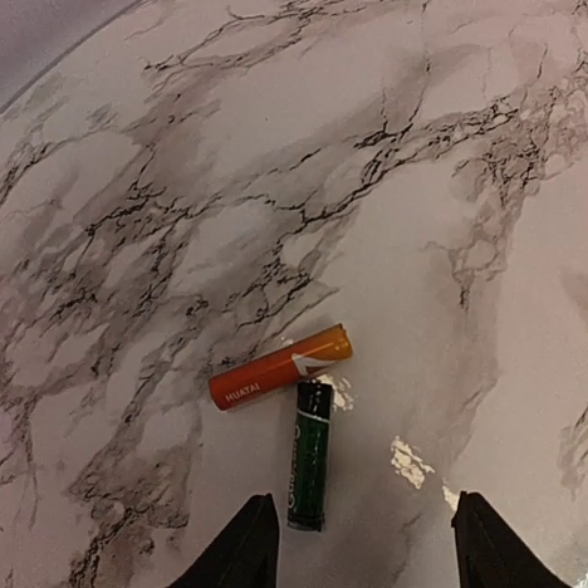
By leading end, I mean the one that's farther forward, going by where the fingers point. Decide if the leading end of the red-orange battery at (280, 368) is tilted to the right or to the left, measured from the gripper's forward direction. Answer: Right
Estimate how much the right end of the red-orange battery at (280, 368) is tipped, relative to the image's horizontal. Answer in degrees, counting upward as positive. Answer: 23
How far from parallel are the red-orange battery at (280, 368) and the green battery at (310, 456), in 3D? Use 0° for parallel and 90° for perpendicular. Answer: 62°
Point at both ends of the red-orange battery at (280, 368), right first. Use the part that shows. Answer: (348, 339) and (212, 397)
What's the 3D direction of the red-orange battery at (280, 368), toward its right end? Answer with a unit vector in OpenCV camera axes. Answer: [0.92, -0.39, -0.03]
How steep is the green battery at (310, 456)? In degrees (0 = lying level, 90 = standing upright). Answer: 4°
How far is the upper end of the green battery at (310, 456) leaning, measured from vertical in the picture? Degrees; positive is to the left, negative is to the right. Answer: -4
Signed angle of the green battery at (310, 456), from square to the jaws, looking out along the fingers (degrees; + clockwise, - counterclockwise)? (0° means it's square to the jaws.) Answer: 6
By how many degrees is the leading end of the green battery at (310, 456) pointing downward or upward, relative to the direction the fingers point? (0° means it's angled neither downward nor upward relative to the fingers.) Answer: Up by 52°
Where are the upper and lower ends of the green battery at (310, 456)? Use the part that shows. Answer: (315, 382) and (305, 530)
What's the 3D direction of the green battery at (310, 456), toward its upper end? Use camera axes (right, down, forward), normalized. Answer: [0.11, -0.97, 0.24]
